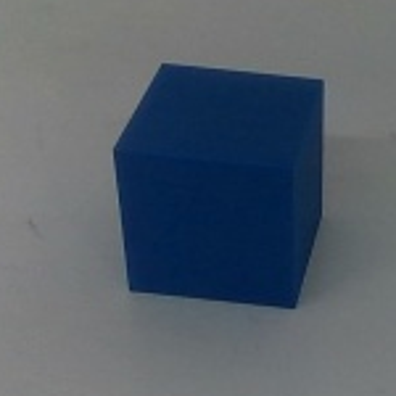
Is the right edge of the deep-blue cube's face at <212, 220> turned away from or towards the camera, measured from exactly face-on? towards
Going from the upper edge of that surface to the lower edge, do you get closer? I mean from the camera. no
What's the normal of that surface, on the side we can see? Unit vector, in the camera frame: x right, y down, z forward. [-0.20, 0.61, -0.77]
